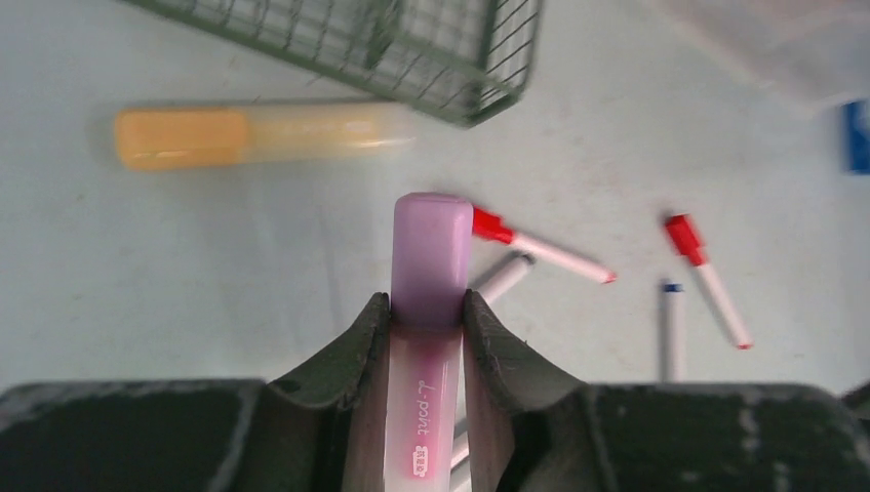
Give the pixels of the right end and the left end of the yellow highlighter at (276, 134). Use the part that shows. (410, 129) and (114, 140)
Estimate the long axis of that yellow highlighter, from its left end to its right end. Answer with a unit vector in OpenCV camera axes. (0.89, -0.15, 0.43)
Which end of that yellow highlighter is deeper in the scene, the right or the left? right
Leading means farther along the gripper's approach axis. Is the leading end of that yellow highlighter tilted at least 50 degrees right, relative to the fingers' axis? yes
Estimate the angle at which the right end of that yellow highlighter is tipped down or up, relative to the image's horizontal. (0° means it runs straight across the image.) up by 2 degrees
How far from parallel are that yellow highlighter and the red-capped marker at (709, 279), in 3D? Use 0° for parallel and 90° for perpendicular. 60 degrees
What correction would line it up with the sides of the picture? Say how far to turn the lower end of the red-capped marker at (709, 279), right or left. turn it left by 30 degrees
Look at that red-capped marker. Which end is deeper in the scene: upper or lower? lower
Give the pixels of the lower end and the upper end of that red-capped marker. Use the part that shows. (749, 348) and (673, 216)
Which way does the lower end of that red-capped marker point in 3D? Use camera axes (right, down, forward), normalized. (0.59, 0.78, 0.21)
